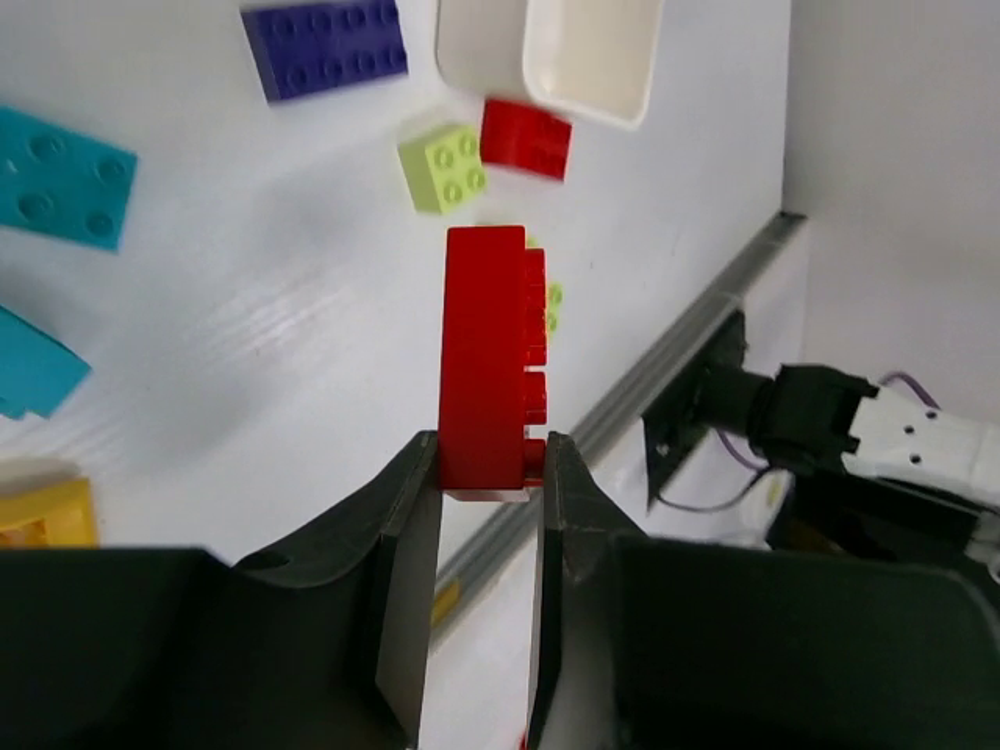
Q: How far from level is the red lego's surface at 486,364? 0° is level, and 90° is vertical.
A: 61 deg
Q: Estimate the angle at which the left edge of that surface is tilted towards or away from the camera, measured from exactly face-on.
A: away by 6 deg
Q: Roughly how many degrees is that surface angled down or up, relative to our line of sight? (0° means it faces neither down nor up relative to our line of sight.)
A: up by 15 deg
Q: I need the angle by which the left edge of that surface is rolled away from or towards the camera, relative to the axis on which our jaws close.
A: away by 4 deg
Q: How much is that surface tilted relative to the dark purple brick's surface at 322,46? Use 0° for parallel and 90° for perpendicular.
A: 60 deg
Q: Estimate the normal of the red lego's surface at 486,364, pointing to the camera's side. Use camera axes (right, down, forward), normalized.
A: (-0.08, -0.24, -0.97)
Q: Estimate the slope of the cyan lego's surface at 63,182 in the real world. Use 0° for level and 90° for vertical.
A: 3 deg
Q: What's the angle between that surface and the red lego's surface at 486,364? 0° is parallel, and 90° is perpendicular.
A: 63 deg
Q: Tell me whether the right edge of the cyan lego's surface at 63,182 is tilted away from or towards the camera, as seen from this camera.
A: away
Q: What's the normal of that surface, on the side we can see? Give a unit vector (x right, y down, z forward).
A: (0.77, 0.25, -0.59)
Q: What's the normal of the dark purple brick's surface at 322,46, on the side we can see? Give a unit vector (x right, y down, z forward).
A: (0.73, 0.27, -0.63)
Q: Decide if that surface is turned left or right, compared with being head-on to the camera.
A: right
